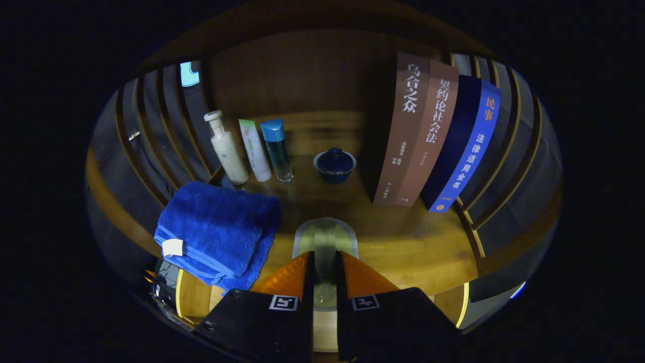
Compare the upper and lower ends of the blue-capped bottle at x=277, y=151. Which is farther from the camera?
The lower end
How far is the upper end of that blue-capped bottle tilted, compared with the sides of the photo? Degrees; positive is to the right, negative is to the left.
-15
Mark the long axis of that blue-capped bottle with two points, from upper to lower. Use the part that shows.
x=270, y=120 and x=286, y=183
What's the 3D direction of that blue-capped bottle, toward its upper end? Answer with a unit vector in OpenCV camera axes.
[-0.03, -0.71, -0.70]
